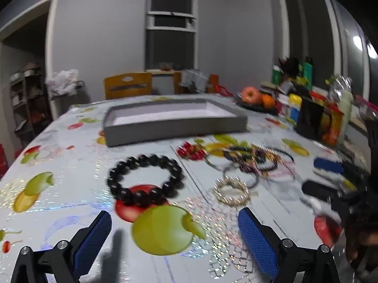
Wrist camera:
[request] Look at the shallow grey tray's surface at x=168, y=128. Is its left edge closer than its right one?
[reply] yes
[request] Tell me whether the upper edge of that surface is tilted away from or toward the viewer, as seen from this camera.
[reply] toward the viewer
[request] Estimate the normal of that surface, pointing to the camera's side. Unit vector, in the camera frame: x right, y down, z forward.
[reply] [0.38, 0.44, -0.82]
